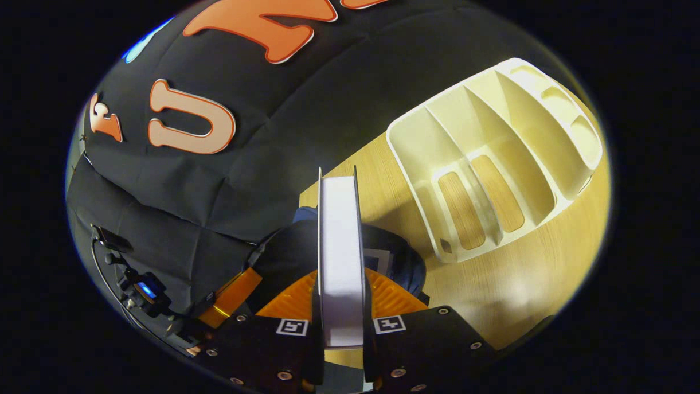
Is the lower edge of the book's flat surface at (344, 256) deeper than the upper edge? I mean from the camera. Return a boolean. false
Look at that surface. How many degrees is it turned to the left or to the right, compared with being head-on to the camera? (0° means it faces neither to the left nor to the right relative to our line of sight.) 0°
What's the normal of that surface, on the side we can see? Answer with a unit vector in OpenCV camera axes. x=0.01, y=-0.50, z=-0.87
